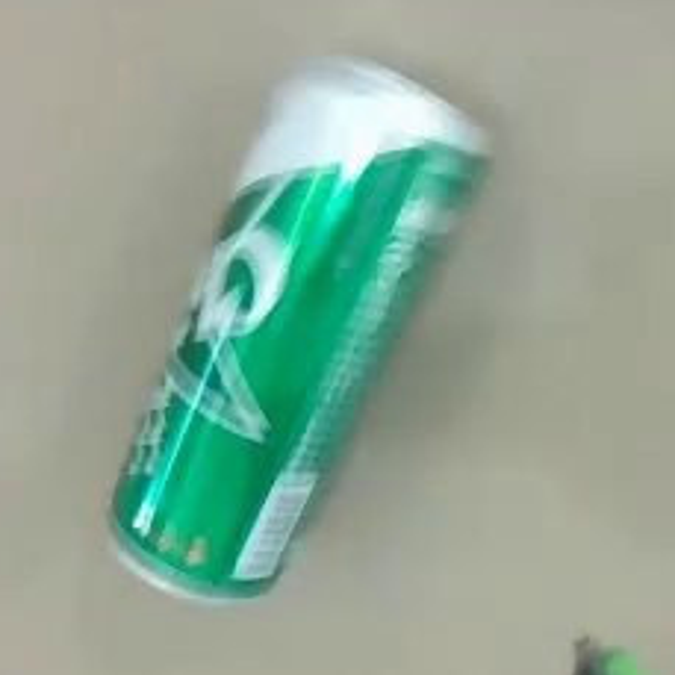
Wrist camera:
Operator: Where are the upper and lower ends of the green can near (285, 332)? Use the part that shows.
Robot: (398, 74) and (175, 591)
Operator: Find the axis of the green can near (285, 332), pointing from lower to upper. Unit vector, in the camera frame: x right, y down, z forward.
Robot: (0.40, -0.88, -0.26)
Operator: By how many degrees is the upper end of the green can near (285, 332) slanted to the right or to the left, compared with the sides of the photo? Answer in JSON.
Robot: {"direction": "right", "degrees": 23}
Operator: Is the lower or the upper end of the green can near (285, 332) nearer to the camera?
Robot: Upper.
